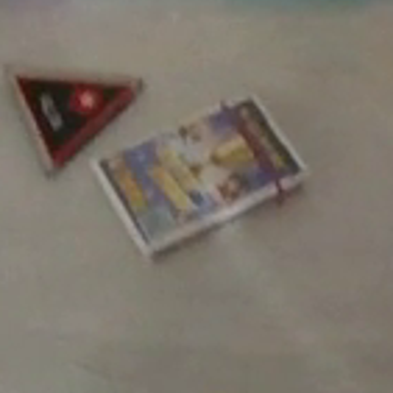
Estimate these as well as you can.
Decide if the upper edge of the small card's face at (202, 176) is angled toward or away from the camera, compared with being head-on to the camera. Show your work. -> Normal (right, down, forward): x=-0.03, y=-0.51, z=-0.86
Result: away from the camera
